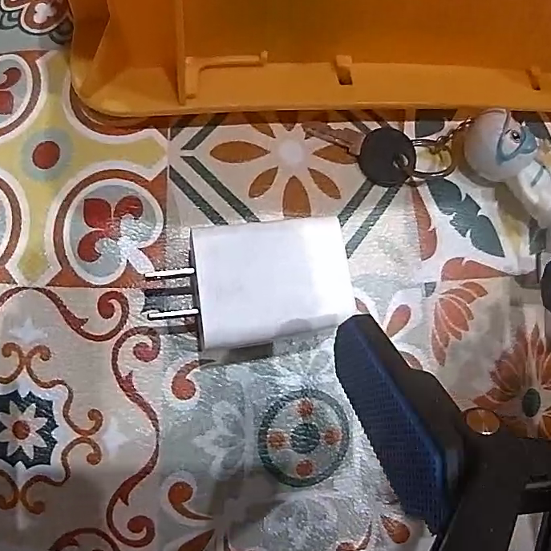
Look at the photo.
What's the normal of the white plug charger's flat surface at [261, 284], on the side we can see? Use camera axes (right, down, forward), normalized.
x=0.19, y=-0.19, z=-0.96

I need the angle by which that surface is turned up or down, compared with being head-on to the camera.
10° up

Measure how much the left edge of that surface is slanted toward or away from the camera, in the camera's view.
10° toward

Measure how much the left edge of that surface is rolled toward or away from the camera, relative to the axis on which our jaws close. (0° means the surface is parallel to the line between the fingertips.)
3° away

